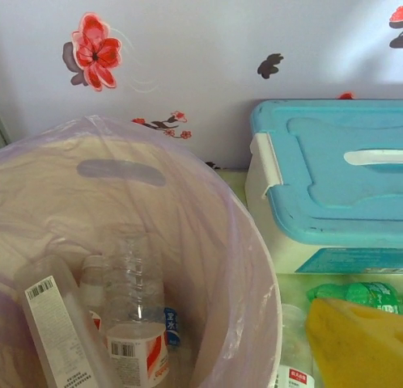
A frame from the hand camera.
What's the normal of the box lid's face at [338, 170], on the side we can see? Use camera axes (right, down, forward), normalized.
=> (0.13, -0.58, -0.80)
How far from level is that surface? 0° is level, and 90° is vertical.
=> 2°
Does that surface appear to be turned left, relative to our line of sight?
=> no
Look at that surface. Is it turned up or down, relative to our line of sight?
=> up
